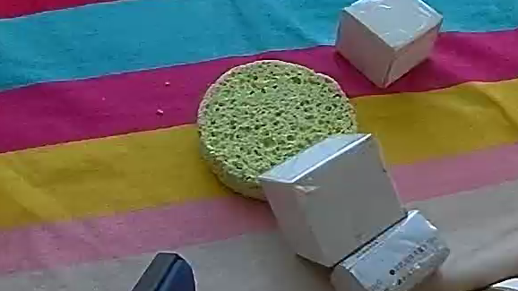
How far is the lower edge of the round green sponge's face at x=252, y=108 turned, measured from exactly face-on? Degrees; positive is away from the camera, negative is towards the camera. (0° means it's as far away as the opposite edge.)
-38
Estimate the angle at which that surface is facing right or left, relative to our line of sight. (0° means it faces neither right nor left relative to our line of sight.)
Right by 3°.
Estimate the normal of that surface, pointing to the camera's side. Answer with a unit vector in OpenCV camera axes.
[0.05, -0.56, -0.83]
